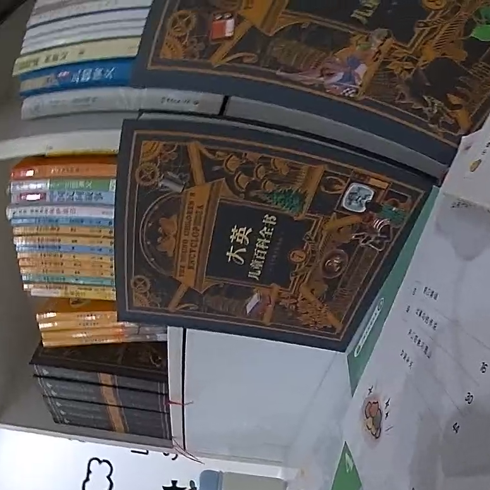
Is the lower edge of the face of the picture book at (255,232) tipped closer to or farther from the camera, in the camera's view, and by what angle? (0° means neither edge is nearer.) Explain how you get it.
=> Normal (right, down, forward): [-0.13, 0.52, -0.84]
Result: farther by 30°
